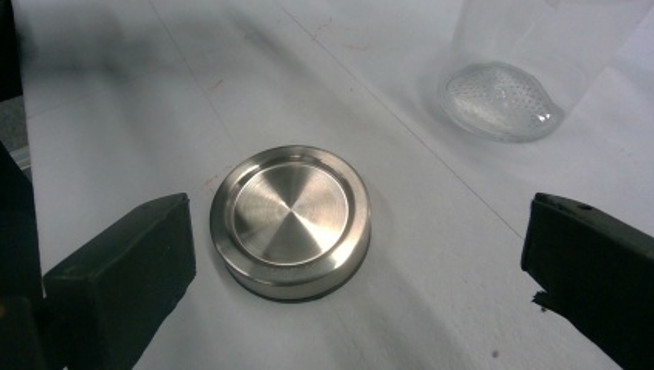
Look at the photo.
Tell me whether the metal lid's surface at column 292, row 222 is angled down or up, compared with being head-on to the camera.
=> up
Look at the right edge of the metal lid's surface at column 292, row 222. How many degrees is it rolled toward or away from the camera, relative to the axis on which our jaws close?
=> 3 degrees toward
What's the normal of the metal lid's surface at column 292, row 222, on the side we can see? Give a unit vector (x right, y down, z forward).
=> (-0.04, -0.55, -0.84)
